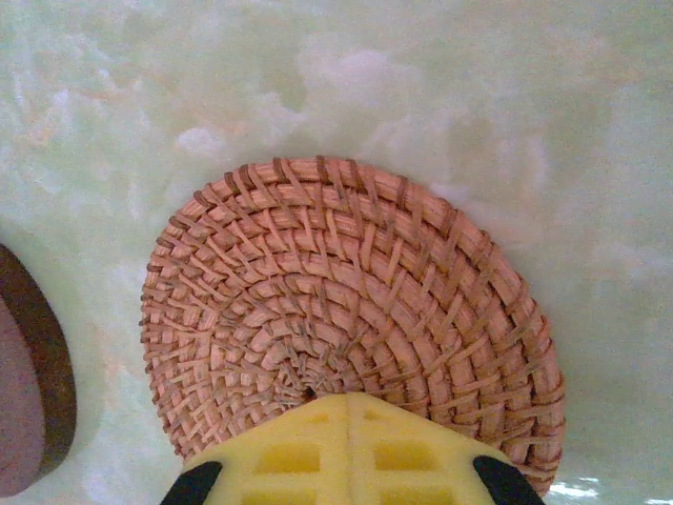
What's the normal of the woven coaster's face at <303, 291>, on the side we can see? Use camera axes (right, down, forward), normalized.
[-0.37, 0.19, -0.91]
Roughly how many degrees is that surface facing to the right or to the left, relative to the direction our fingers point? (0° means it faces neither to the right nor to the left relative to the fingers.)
To the left by 22 degrees
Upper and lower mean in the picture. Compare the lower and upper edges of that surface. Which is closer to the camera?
The upper edge
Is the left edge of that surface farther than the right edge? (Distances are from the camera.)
Yes
